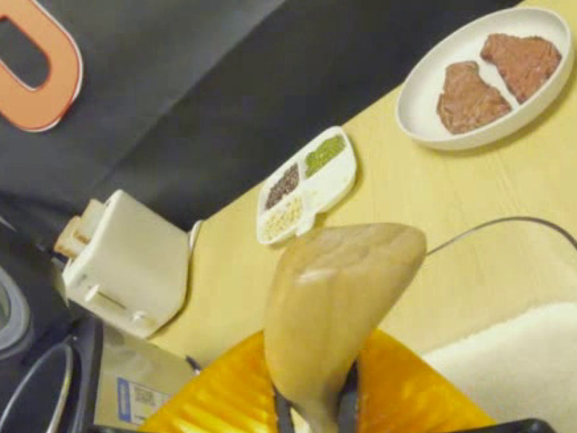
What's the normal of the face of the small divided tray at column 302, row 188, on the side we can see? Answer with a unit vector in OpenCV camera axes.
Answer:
[-0.70, -0.53, -0.48]
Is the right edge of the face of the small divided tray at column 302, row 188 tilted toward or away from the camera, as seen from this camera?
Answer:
Toward the camera.
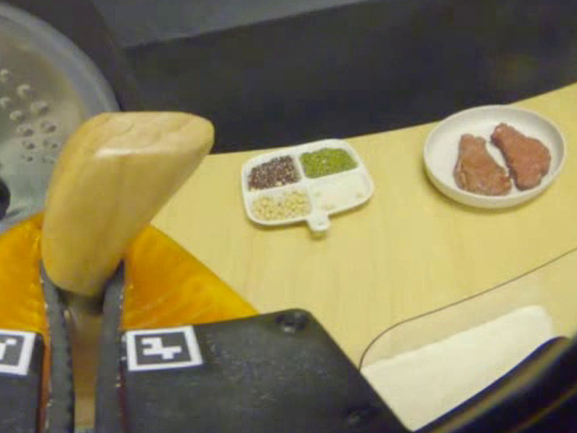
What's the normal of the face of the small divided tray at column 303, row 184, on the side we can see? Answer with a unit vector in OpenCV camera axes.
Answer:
[-0.06, -0.70, -0.71]
